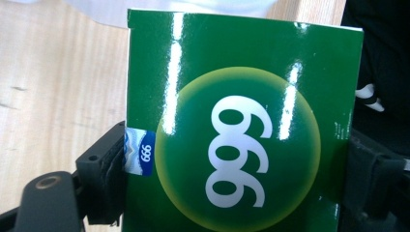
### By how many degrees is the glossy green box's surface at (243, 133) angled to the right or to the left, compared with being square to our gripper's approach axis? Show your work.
Normal (right, down, forward): [-0.03, 0.06, -1.00]
Fingers: [0.00, -0.30, 0.95]
Result: To the left by 2°

